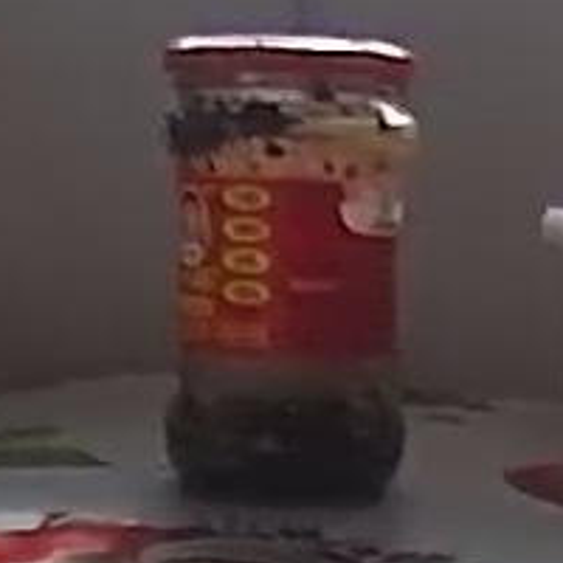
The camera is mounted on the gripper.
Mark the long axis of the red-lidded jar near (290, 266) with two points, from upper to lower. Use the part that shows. (293, 35) and (285, 501)
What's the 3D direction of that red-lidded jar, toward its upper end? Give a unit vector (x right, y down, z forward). x=0.03, y=-0.99, z=-0.12
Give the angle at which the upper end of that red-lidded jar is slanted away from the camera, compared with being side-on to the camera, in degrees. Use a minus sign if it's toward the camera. -7
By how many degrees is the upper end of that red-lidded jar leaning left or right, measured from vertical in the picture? 1 deg right
